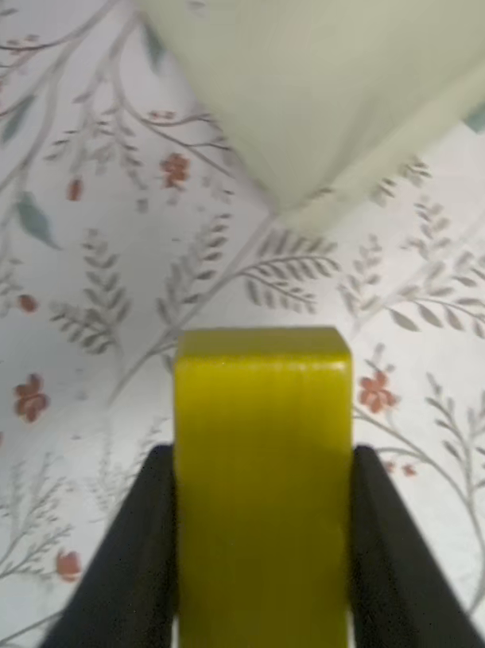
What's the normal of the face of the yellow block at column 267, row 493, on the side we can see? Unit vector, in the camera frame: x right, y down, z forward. x=-0.03, y=0.30, z=-0.95
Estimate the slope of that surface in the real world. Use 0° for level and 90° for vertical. 20 degrees
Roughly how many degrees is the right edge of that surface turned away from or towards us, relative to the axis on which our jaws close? 0 degrees
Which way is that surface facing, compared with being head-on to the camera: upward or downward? Downward
